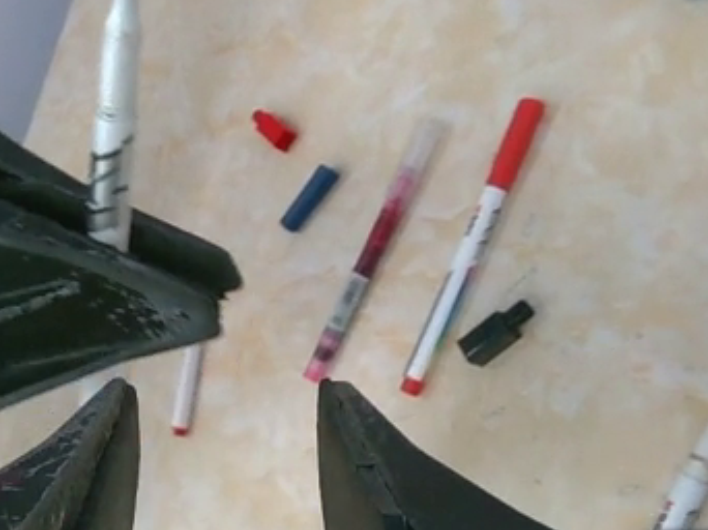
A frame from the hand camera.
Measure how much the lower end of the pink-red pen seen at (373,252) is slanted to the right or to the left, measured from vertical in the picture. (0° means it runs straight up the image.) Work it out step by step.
Ends: lower (311,381); upper (436,120)
Result: 26° left.
